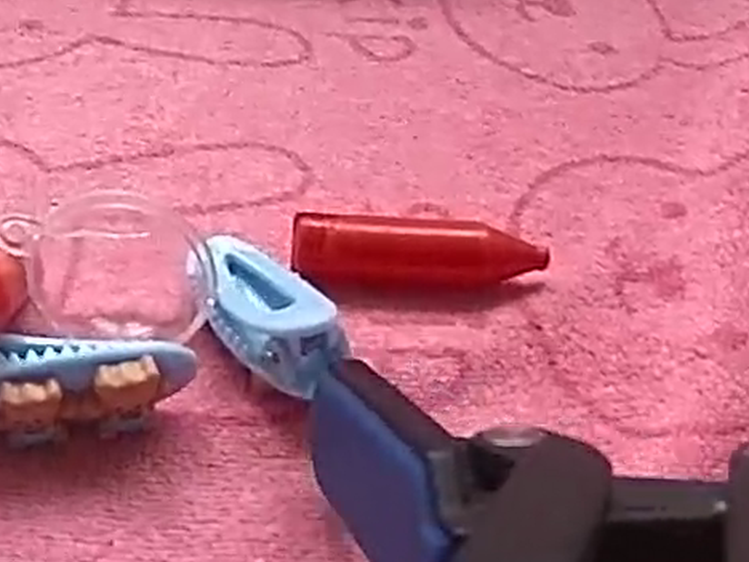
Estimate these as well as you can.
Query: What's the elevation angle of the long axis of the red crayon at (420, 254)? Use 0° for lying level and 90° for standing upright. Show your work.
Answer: Ends: left (292, 246); right (548, 260)
Axis, right to left (right, down, forward): [-0.99, -0.06, -0.09]
Up: [0.12, -0.75, -0.65]
Result: 1°
